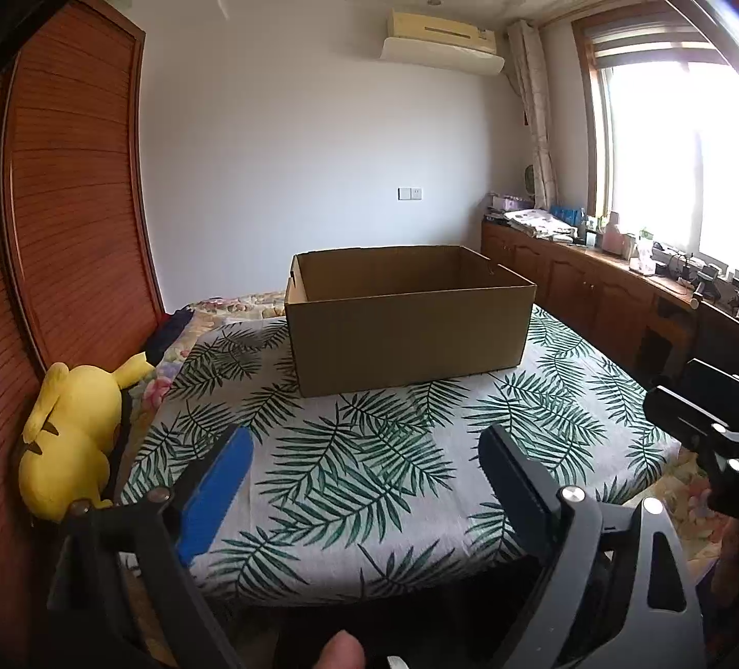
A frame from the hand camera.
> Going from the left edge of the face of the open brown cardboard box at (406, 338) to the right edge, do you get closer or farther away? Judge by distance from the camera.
Farther away.
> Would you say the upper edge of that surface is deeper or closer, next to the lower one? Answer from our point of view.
Closer.
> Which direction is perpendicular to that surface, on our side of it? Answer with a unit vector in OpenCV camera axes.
[0.19, 0.49, -0.85]
